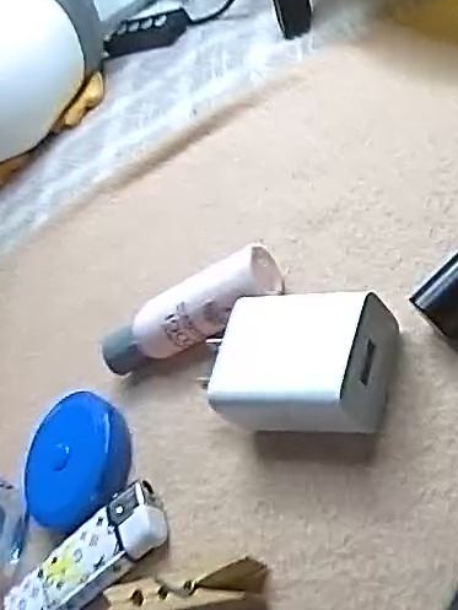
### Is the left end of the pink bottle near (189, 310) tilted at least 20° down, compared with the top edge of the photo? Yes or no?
yes

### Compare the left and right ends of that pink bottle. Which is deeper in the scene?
the left end

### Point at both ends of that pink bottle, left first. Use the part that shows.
(106, 365) and (274, 258)

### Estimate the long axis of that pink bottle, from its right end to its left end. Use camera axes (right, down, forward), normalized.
(-0.75, 0.42, 0.51)

